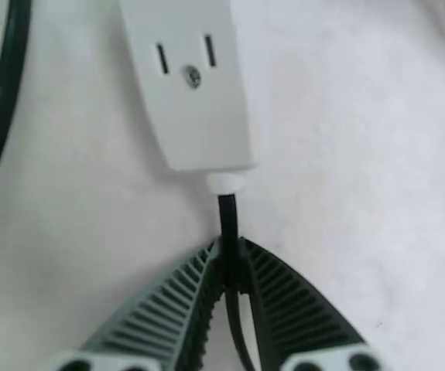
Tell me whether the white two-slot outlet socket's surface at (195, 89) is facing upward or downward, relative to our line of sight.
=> downward
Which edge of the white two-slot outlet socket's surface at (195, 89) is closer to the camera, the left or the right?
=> the right edge
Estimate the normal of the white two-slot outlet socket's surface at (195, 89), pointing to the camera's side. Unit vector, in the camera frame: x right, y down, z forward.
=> (-0.19, 0.49, -0.85)
